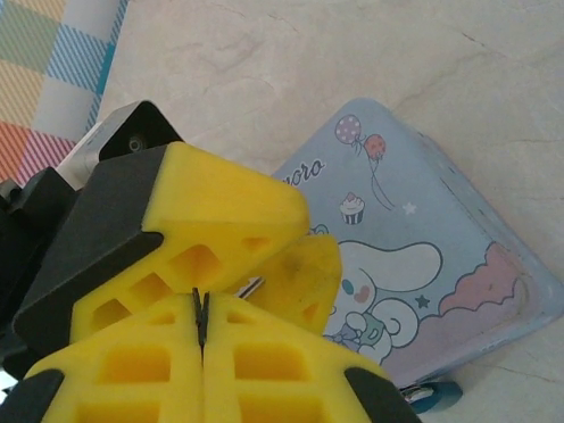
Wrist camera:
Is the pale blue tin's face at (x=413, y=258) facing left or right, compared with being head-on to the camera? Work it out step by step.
Normal (right, down, forward): x=-0.63, y=-0.14, z=-0.77
Result: left
